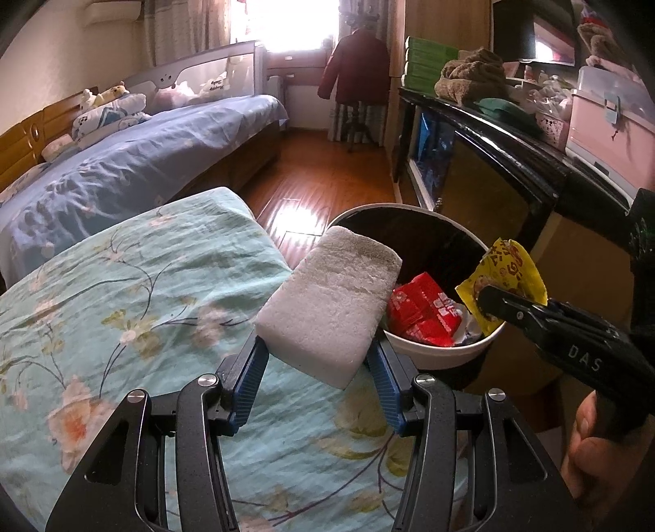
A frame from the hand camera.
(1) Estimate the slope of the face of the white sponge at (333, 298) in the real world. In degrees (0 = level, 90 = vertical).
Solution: 5 degrees
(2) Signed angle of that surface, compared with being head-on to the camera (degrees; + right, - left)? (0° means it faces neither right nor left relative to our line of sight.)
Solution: 9
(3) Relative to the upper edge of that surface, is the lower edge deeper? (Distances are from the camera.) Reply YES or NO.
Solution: NO
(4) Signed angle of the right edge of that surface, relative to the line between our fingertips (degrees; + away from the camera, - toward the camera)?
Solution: 4
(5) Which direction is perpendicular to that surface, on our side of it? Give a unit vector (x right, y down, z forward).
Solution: (0.12, -0.66, -0.74)
